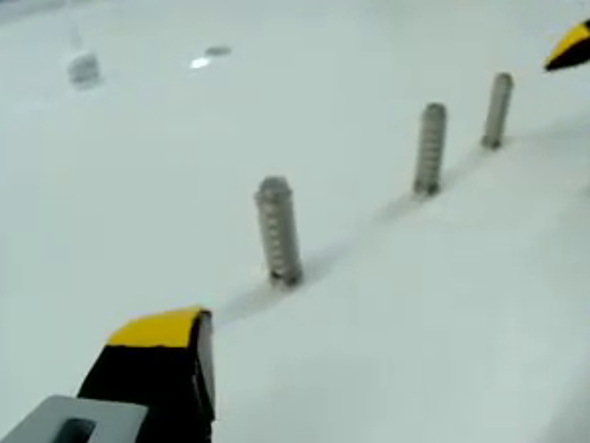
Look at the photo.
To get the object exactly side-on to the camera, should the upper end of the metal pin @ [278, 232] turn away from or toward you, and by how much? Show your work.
Ends: upper [270, 178]; lower [288, 286]
Axis, lower to upper (right, down, forward): (-0.09, -0.75, -0.66)
Result: turn it away from me by 43°
